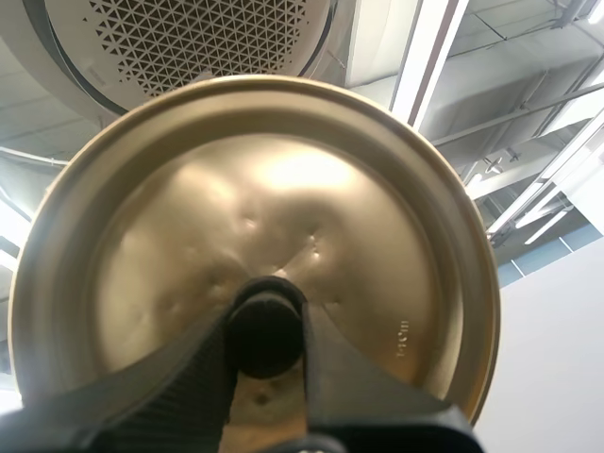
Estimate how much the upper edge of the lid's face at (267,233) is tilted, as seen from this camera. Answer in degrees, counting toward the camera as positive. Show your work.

Normal (right, down, forward): (0.03, -0.06, -1.00)
Result: -2

